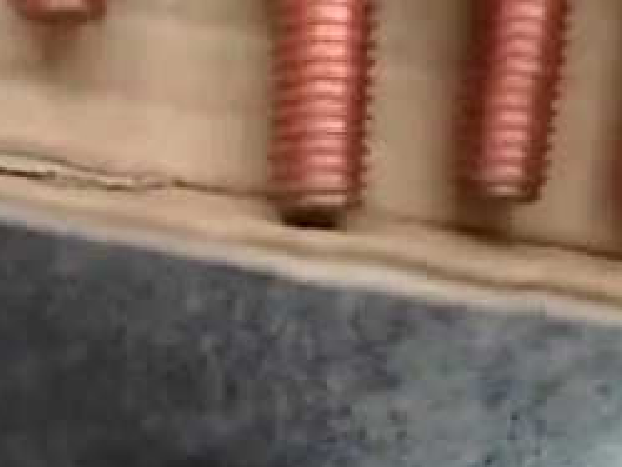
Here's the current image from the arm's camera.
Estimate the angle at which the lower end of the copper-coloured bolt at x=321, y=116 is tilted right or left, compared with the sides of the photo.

0 degrees

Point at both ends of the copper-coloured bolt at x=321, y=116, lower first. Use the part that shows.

x=320, y=223 and x=321, y=1

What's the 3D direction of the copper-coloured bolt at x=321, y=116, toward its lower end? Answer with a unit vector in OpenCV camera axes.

[0.01, 1.00, 0.03]

